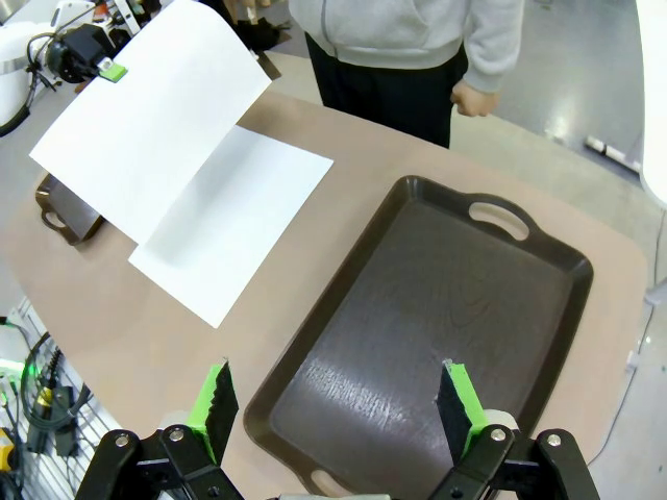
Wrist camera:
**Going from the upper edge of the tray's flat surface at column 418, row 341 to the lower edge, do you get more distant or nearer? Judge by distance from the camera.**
Nearer

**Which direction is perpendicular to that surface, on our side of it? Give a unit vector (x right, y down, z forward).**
(-0.16, -0.43, -0.89)

